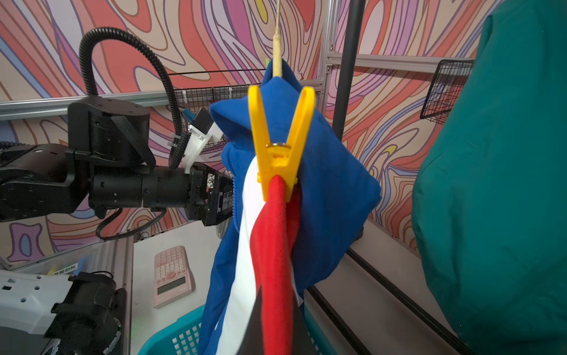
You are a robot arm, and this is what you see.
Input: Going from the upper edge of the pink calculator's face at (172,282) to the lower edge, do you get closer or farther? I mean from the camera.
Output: closer
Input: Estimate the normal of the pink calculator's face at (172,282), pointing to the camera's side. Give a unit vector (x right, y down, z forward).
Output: [0.00, -0.86, -0.51]
